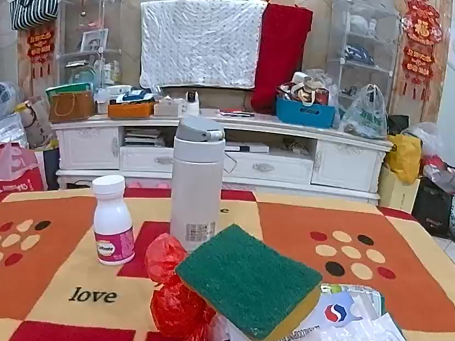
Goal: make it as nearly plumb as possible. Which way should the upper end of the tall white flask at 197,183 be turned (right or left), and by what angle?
Turn it 3° left
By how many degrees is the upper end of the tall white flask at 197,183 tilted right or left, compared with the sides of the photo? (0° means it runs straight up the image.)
5° right
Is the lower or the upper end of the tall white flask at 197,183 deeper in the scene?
Lower
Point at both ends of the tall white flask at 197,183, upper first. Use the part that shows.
203,116 and 191,251
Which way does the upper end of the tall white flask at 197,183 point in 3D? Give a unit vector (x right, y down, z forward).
(0.12, -0.95, -0.27)
